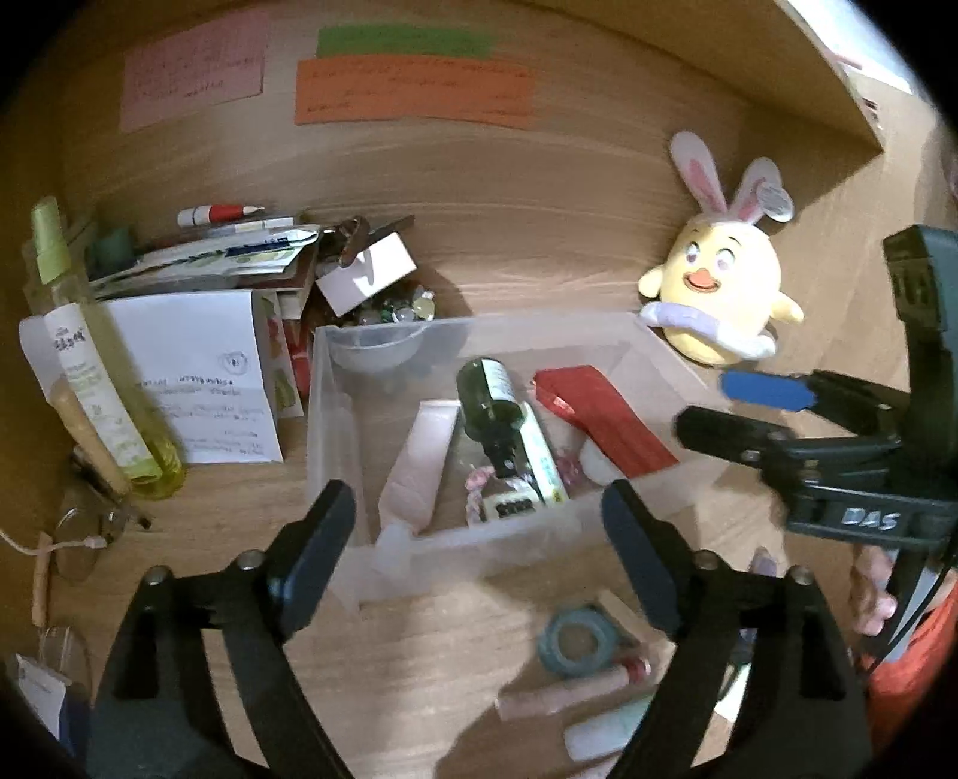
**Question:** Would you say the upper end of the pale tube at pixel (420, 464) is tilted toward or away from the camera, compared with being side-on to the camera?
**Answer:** Away.

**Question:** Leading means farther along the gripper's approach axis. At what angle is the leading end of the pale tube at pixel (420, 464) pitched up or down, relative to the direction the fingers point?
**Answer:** Up by 20 degrees.

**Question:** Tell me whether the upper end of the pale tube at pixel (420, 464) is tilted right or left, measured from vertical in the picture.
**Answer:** Right.

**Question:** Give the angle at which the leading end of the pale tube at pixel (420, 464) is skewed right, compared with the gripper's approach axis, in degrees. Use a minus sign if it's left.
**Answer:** 8

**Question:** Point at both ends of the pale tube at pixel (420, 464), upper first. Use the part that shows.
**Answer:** (444, 396) and (398, 533)

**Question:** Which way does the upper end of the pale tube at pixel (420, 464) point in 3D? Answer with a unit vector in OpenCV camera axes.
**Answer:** [0.13, -0.58, 0.80]

